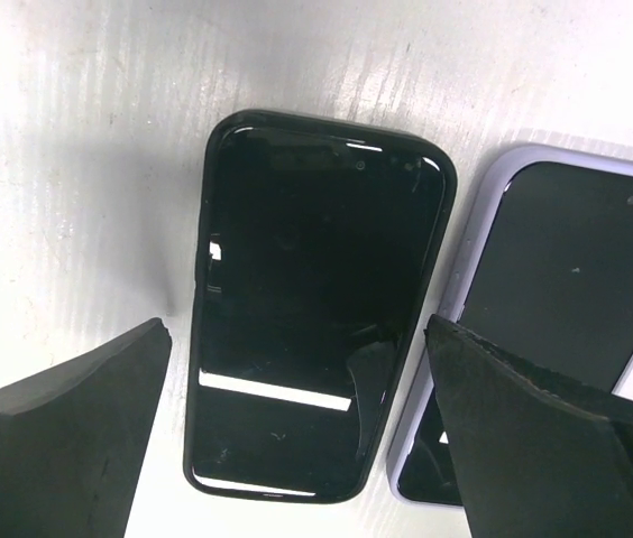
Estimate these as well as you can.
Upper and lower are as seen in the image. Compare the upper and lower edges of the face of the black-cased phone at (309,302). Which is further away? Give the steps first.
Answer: Normal (right, down, forward): (0.06, 0.38, -0.92)
Result: lower
